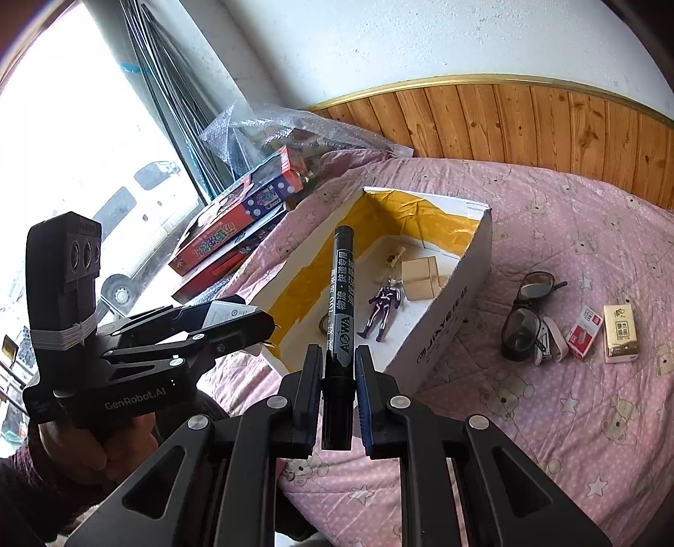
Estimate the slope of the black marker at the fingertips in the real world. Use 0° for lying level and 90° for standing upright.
4°.
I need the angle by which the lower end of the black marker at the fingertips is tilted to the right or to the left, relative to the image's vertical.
2° left.
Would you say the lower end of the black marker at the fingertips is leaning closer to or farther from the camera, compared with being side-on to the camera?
Closer.
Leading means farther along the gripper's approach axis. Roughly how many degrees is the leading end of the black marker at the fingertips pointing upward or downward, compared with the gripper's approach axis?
38° up.
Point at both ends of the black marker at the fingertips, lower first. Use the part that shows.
column 336, row 450 and column 344, row 225
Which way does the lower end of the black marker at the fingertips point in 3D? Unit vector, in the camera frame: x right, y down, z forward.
x=-0.04, y=0.77, z=-0.64
